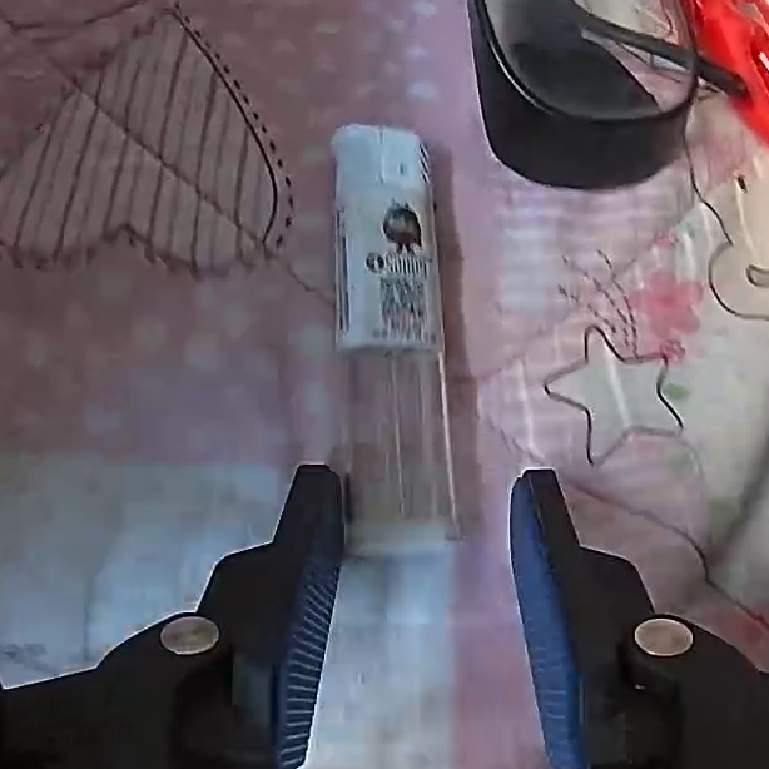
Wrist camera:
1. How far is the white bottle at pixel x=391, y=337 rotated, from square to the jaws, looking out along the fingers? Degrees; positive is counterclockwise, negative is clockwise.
5
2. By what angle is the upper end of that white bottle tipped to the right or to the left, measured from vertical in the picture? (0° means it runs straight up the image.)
3° left
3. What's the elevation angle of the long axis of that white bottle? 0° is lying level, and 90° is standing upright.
2°
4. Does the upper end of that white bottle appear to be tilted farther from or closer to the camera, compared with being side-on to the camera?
farther
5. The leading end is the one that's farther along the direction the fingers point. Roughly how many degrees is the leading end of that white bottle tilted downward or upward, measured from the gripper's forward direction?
52° up
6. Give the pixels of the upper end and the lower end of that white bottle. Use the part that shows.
x=379, y=123 and x=404, y=549
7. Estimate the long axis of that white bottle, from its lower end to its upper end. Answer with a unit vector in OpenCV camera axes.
x=-0.05, y=-0.96, z=0.27
